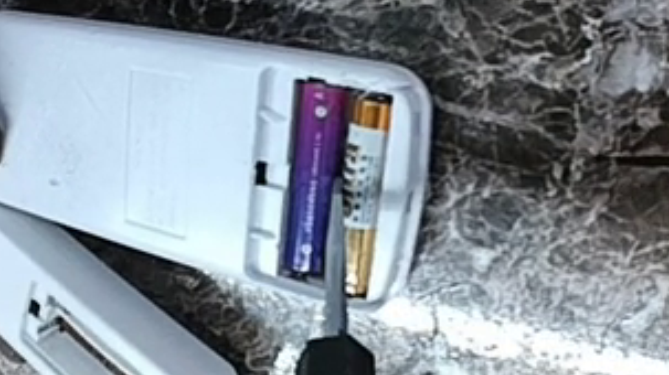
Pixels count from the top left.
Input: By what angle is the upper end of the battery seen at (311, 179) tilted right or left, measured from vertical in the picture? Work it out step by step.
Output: Ends: upper (323, 81); lower (299, 277)
Result: 7° right
